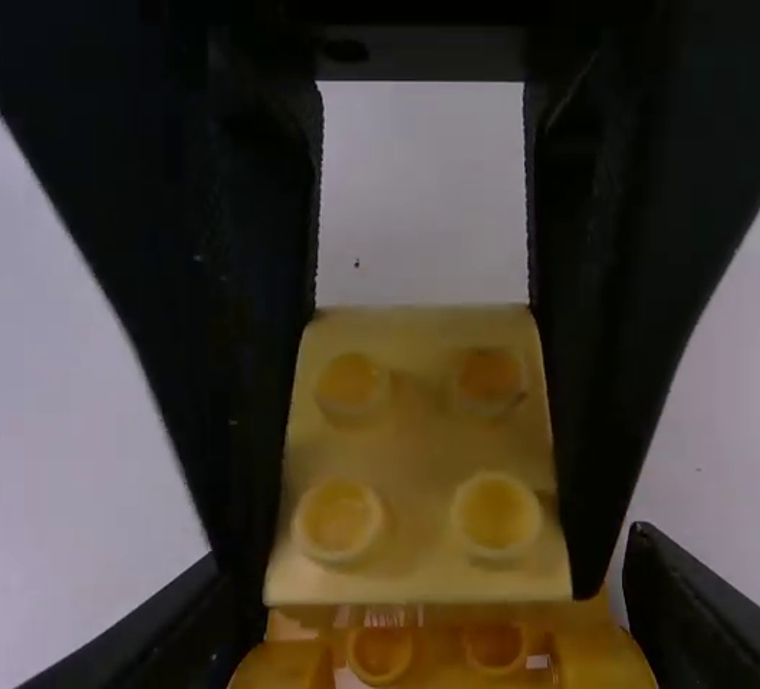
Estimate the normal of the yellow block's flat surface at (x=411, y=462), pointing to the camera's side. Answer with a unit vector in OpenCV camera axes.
[-0.09, -0.50, -0.86]

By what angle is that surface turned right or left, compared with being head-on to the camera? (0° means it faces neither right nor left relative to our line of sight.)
left by 3°

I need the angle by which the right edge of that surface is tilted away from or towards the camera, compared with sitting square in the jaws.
away by 1°

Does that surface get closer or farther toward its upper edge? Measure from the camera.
farther

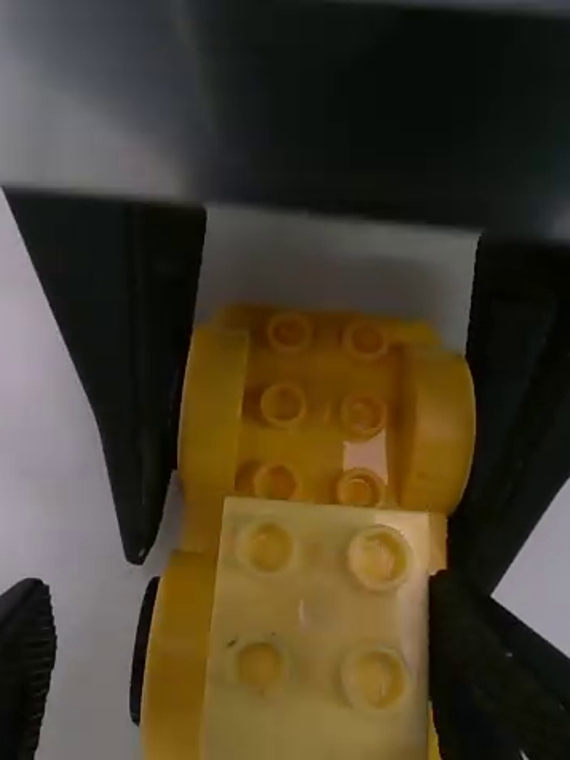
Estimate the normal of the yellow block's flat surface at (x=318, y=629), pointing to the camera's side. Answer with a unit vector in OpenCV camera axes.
[0.03, -0.29, -0.96]

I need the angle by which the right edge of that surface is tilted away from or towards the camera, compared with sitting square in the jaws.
towards by 2°

